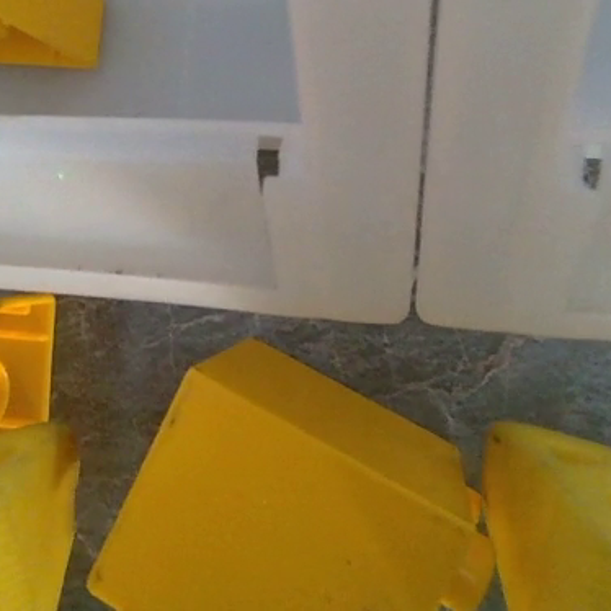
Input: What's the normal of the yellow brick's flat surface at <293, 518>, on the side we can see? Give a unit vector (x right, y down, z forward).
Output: x=-0.17, y=-0.01, z=-0.99
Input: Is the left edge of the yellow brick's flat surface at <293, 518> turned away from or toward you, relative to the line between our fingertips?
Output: away
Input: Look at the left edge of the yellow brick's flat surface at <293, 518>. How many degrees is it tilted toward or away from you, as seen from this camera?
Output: 11° away
